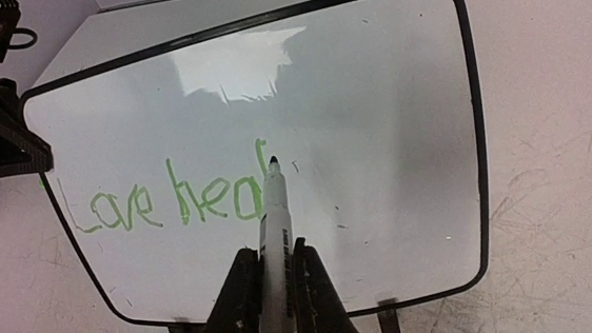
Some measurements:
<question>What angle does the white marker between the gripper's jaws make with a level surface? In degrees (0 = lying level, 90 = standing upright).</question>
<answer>32°</answer>
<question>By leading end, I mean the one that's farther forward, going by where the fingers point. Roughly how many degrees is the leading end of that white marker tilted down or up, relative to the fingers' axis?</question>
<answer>down by 16°</answer>
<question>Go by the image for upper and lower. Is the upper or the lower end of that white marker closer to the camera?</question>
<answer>lower</answer>
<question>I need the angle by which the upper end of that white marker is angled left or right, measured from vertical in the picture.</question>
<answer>left by 1°</answer>
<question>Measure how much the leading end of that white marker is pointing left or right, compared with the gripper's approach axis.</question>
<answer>0°</answer>
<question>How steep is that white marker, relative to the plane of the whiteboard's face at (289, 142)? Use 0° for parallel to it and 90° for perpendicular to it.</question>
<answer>82°</answer>
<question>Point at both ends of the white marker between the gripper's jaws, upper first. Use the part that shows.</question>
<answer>(275, 157) and (279, 332)</answer>
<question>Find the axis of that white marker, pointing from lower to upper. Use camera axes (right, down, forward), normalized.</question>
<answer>x=-0.06, y=-0.40, z=0.91</answer>
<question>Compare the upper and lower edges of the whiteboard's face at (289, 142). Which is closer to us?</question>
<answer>upper</answer>
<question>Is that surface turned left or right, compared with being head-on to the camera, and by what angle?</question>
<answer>left by 6°</answer>
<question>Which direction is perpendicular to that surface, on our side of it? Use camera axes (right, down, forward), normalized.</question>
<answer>x=-0.08, y=0.42, z=-0.90</answer>
